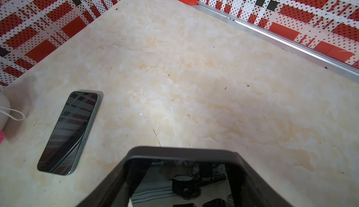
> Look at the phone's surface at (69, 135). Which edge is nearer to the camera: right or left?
The right edge
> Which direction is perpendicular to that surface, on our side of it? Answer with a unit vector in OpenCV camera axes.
x=-0.09, y=-0.31, z=-0.95
